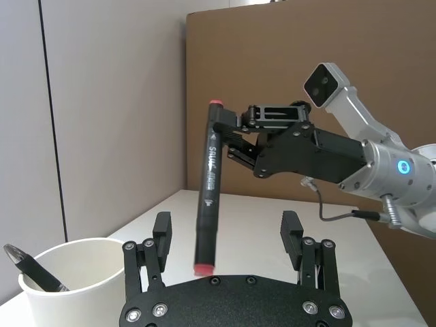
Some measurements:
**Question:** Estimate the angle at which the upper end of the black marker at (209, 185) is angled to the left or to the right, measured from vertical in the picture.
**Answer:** Right by 3 degrees.

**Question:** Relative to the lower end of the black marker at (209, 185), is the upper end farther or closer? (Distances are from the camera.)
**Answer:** Farther.

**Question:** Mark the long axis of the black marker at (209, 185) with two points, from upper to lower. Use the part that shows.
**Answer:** (215, 100) and (204, 275)

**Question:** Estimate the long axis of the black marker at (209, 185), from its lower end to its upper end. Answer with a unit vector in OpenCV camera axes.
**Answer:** [0.03, -0.82, 0.57]

